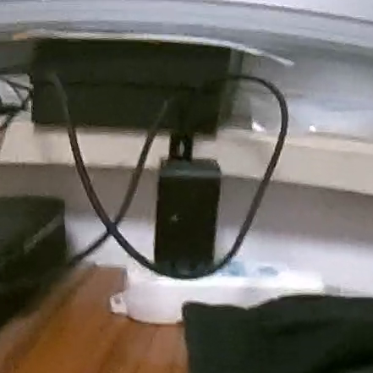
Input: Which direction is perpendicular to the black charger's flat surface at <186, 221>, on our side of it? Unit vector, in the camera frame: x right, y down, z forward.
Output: x=0.03, y=0.23, z=-0.97
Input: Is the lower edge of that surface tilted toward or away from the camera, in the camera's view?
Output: away from the camera
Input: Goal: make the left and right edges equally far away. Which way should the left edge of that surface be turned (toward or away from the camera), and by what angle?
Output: turn it away from the camera by 2 deg
